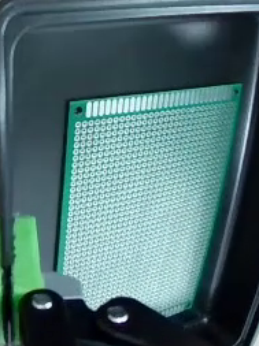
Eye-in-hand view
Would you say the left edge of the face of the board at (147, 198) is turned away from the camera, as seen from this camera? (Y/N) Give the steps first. Normal (right, down, forward): (0.51, 0.46, -0.73)
Result: N
